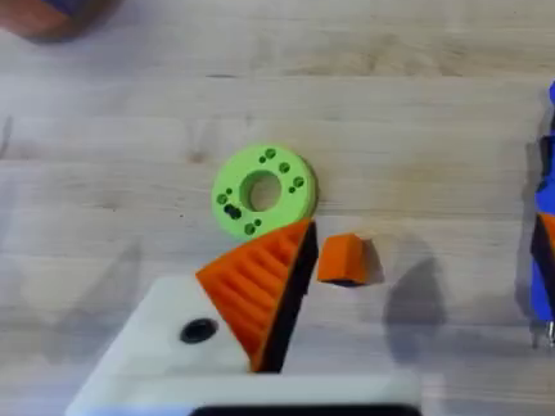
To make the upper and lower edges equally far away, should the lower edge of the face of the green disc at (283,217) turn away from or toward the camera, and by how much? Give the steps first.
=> Normal (right, down, forward): (-0.36, -0.21, -0.91)
Result: Turn it away from the camera by 12 degrees.
